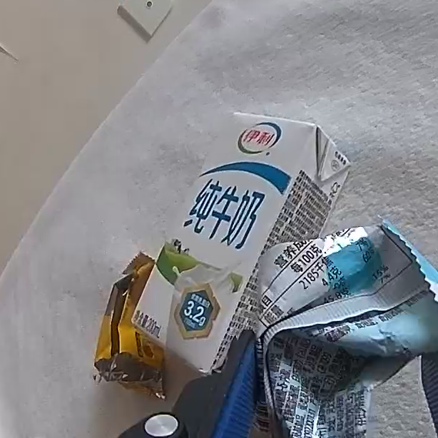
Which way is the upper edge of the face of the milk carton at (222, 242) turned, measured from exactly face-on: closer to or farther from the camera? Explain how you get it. Normal (right, down, forward): (-0.59, -0.37, -0.72)
Result: Farther from the camera
